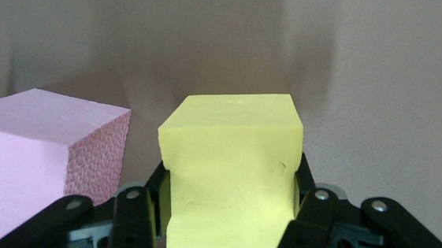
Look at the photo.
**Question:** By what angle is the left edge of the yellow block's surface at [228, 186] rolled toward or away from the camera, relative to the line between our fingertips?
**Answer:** 0 degrees.

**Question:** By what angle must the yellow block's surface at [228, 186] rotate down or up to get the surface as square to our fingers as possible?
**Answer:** Turn it up by 4 degrees.

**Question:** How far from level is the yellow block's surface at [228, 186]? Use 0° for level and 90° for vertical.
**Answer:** 2 degrees.

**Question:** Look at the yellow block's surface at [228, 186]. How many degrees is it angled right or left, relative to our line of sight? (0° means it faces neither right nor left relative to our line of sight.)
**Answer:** Left by 6 degrees.

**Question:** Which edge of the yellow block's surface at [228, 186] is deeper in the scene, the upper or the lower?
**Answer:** The lower edge.

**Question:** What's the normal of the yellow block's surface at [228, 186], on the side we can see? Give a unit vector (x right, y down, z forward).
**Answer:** x=-0.11, y=0.35, z=-0.93

